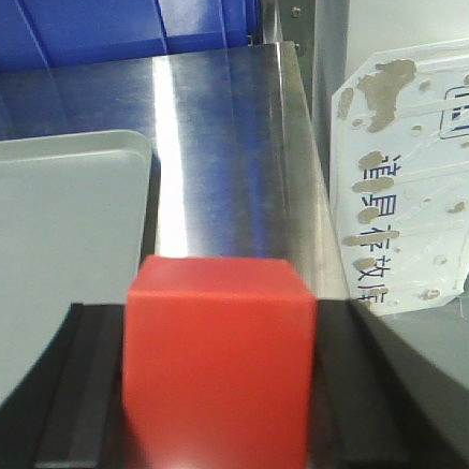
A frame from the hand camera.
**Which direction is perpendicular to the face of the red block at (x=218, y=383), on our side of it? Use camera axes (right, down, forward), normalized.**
(0.09, 0.19, -0.98)

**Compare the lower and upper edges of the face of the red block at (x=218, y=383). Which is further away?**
lower

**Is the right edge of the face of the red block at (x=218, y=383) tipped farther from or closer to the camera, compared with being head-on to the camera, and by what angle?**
farther by 4°

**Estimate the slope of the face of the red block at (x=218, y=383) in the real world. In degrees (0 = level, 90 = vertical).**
53°

